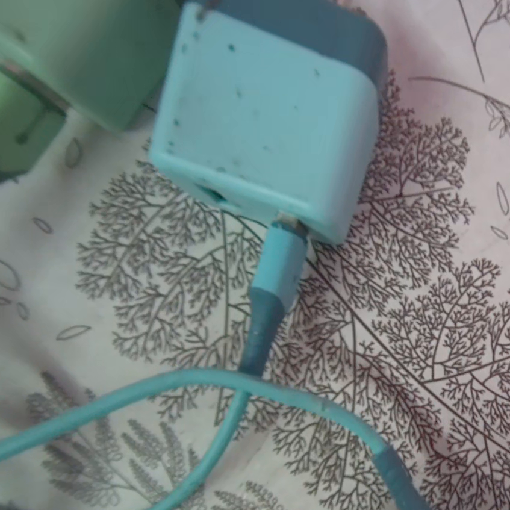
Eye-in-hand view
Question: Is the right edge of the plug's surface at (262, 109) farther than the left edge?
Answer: No.

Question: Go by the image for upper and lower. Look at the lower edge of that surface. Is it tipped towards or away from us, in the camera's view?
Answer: Towards.

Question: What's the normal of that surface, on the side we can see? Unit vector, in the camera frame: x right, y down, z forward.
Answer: [-0.29, -0.17, -0.94]

